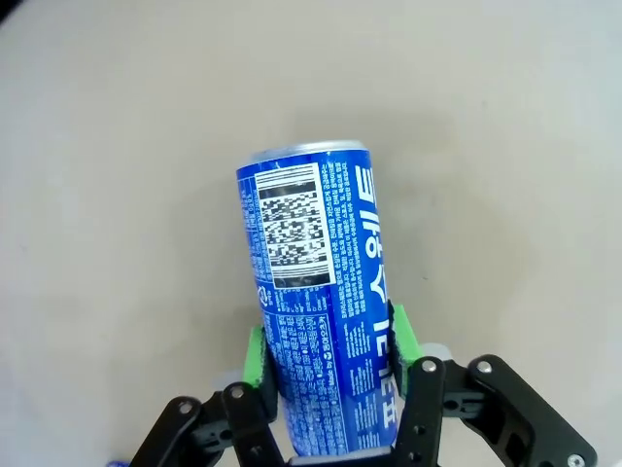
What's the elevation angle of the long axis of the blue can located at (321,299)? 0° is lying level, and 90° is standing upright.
5°
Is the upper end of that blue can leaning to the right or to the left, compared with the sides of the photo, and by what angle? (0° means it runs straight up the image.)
left by 7°
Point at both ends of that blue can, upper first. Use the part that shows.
(301,144) and (340,453)
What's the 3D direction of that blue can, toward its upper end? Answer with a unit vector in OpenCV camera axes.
[-0.12, -0.99, -0.03]
